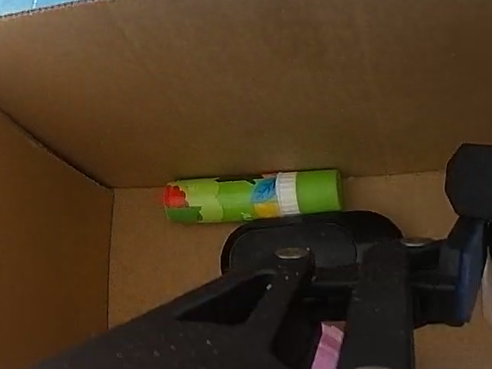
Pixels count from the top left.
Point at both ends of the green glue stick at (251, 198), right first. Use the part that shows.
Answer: (341, 190) and (163, 205)
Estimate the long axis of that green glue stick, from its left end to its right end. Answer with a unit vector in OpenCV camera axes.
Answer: [0.95, -0.09, -0.29]
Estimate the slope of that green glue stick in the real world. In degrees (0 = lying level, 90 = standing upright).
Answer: 1 degree
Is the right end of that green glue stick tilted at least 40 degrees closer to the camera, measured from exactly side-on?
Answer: no
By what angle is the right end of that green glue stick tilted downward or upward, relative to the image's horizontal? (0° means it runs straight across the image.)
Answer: up by 5 degrees
